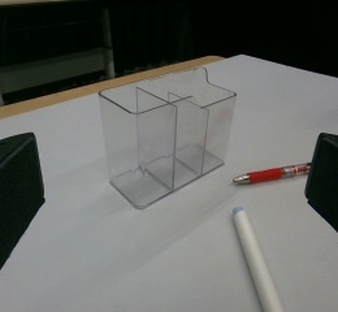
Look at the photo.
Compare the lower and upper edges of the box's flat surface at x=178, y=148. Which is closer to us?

Upper.

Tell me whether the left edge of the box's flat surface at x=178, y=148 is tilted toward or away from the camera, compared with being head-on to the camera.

Toward.

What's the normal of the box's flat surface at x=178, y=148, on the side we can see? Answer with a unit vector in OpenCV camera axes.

[0.63, 0.46, -0.63]

